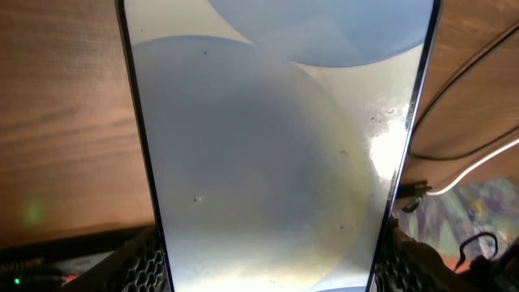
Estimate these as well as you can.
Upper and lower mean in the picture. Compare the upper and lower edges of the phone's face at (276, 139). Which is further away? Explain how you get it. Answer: Normal (right, down, forward): [0.00, 0.35, -0.94]
Result: the lower edge
